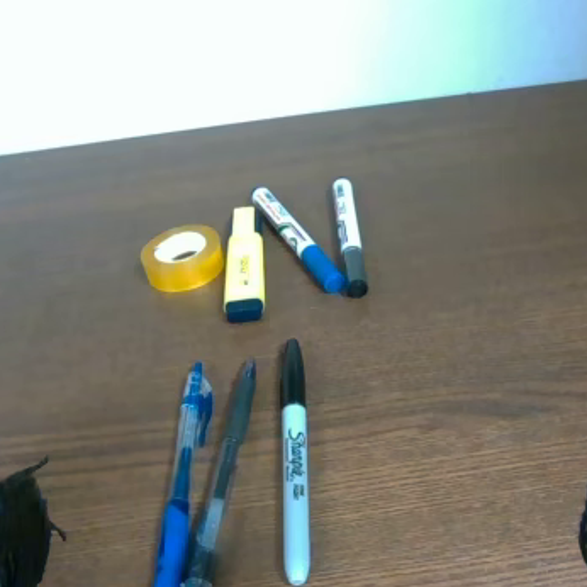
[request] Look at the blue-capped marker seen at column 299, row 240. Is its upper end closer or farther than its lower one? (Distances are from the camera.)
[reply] Farther
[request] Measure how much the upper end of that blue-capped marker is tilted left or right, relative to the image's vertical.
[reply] 40 degrees left
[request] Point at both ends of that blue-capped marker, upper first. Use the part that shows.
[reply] column 256, row 189 and column 340, row 290
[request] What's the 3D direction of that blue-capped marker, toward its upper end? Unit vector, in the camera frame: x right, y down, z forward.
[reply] x=-0.42, y=-0.58, z=0.70
